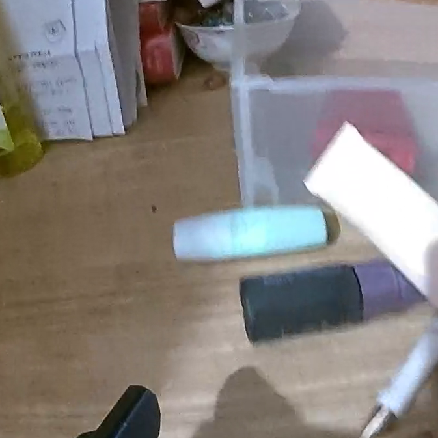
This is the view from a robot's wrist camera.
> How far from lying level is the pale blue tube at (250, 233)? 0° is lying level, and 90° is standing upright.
2 degrees.
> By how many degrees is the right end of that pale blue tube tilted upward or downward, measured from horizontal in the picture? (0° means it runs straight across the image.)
6 degrees up.
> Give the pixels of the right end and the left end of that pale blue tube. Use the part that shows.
(327, 226) and (173, 242)
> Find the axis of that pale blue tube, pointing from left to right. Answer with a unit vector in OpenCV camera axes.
x=0.99, y=-0.10, z=-0.05
